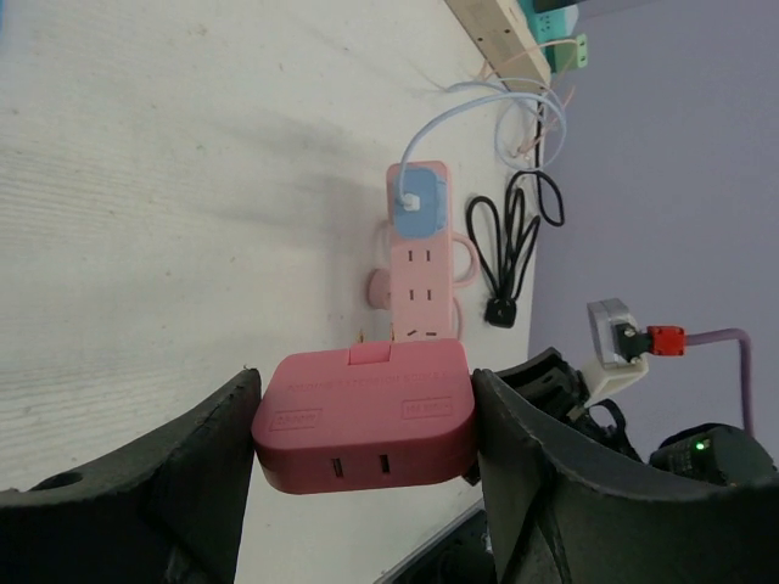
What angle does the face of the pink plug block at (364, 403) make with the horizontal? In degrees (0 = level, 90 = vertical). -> 83°
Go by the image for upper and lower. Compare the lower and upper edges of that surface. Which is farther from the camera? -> Upper
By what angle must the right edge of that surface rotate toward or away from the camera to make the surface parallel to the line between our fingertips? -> Turn it away from the camera by 6°
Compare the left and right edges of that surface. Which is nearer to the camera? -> Right
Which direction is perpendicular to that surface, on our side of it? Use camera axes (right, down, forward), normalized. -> [-0.11, -0.88, -0.46]
